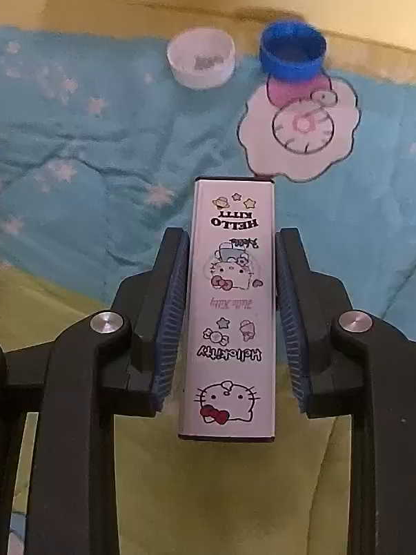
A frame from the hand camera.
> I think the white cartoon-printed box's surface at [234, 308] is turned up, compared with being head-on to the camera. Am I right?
yes
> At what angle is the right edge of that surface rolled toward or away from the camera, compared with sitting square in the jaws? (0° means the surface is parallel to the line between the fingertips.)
0°
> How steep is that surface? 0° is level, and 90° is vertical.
3°
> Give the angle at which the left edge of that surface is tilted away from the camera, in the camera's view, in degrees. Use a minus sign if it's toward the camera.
0
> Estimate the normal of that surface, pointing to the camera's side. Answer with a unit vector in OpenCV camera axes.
x=-0.05, y=-0.32, z=-0.95
